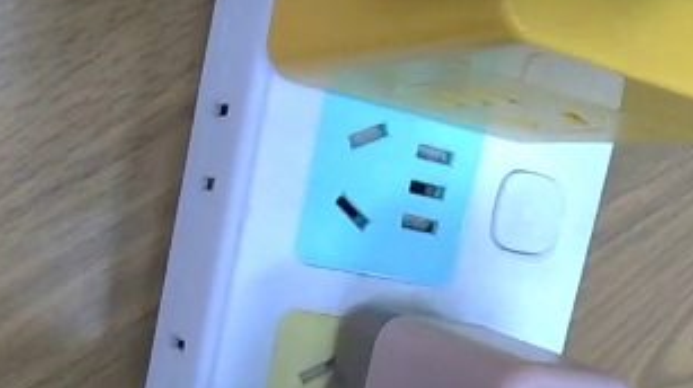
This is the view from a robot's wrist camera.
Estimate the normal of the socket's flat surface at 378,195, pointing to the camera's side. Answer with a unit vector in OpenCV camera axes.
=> x=0.44, y=0.08, z=-0.90
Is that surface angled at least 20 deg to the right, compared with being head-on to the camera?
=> yes
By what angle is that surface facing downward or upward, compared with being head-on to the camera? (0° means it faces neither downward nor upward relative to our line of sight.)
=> down by 6 deg
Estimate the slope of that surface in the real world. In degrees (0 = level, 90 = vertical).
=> 4 deg
